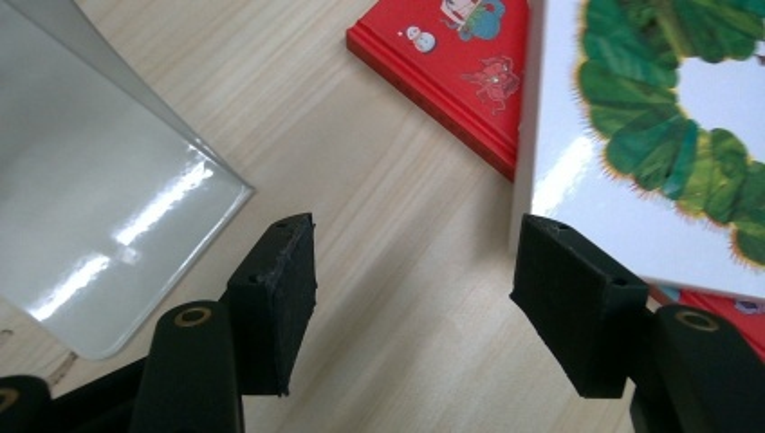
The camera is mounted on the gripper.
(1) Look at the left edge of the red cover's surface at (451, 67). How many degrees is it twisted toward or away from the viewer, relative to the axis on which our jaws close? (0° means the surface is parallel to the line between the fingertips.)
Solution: toward by 6 degrees
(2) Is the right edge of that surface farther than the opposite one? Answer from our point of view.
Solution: yes
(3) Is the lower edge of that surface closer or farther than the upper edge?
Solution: closer
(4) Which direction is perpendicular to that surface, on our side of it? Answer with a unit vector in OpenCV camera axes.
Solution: x=0.10, y=-0.18, z=-0.98
